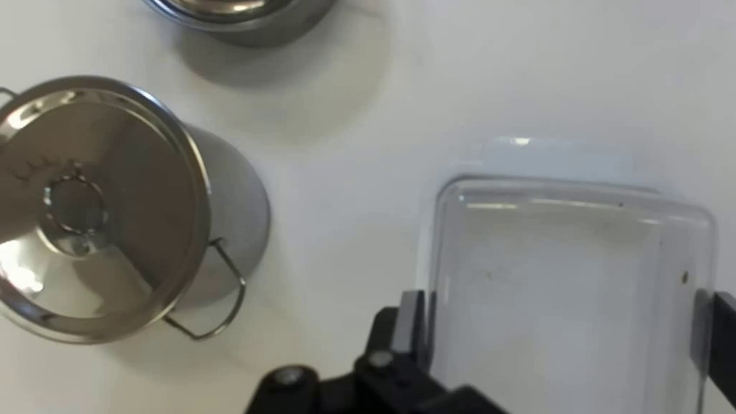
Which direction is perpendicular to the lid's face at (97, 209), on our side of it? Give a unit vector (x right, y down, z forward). x=-0.19, y=-0.09, z=-0.98
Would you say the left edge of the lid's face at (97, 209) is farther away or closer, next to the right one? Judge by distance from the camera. farther away
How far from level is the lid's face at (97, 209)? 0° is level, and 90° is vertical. 3 deg
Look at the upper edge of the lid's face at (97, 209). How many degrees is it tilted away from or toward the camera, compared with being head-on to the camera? away from the camera by 5 deg
